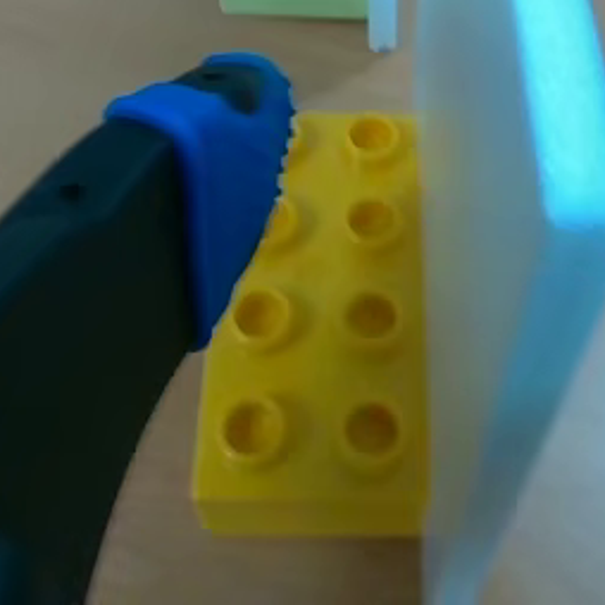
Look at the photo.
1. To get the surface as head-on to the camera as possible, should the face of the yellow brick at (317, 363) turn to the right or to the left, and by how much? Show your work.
Normal (right, down, forward): [-0.07, -0.44, -0.90]
Result: turn it to the right by 3°
